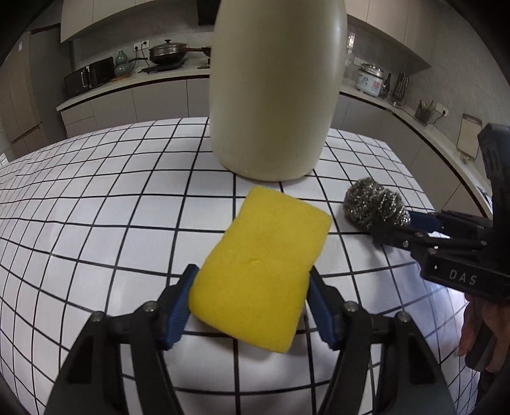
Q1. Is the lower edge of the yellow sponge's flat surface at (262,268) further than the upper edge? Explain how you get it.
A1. Normal (right, down, forward): [0.11, -0.61, -0.78]
Result: No.

